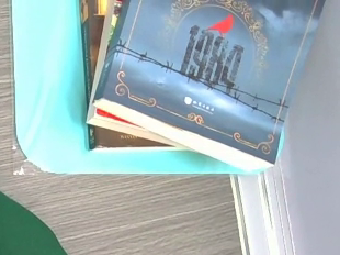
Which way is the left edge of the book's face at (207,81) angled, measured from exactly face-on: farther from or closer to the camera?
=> Closer
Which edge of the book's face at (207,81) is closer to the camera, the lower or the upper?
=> Lower
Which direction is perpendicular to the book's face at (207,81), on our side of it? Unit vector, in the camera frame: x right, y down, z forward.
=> (0.52, -0.26, -0.81)
